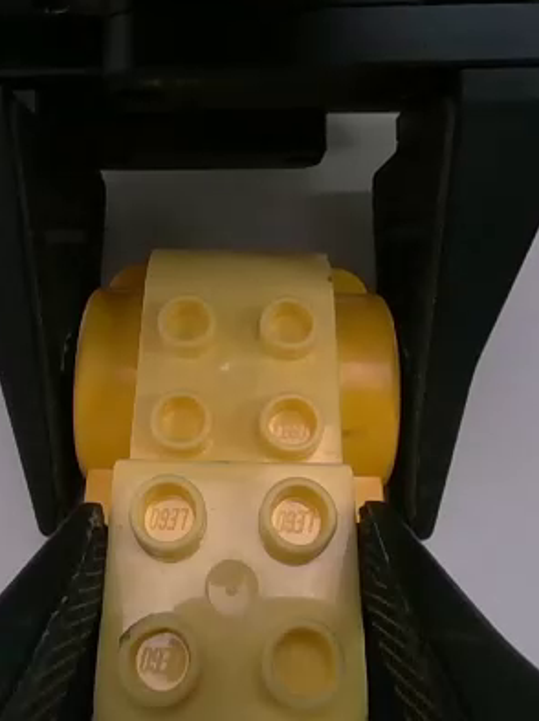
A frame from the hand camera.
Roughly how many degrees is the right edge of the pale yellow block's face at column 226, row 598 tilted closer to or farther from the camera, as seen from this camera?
farther by 1°
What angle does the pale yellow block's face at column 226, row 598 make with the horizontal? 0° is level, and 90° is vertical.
2°
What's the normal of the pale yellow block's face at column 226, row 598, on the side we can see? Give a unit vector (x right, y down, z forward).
(0.07, -0.42, -0.90)
